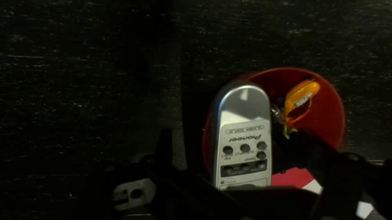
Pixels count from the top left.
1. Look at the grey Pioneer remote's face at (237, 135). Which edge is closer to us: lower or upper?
upper
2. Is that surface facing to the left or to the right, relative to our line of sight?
right
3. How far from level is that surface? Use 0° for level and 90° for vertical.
2°
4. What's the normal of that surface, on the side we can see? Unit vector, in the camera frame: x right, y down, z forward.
[0.13, 0.31, -0.94]
